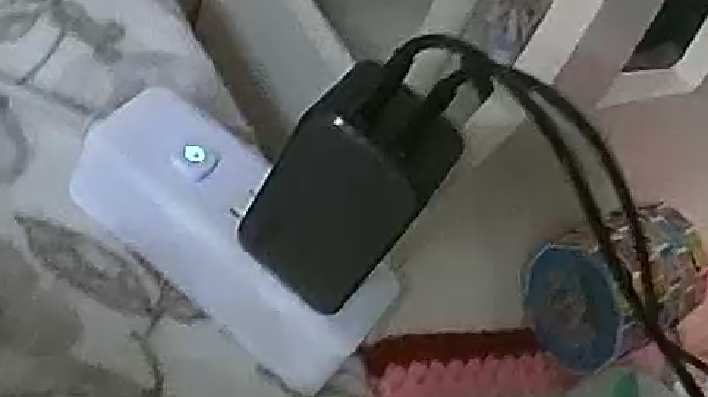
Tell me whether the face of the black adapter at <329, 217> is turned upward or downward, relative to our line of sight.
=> Down
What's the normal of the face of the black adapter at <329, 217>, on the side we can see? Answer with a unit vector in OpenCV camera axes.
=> (-0.45, 0.49, -0.75)
